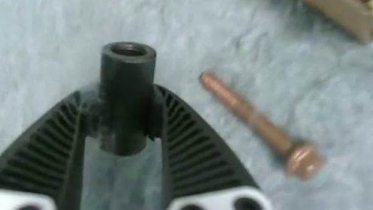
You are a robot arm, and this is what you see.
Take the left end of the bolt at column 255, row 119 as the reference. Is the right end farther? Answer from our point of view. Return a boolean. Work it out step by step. Ends: right column 317, row 172; left column 201, row 74
Axis, left to right (right, down, forward): [0.65, 0.62, -0.43]
Result: false
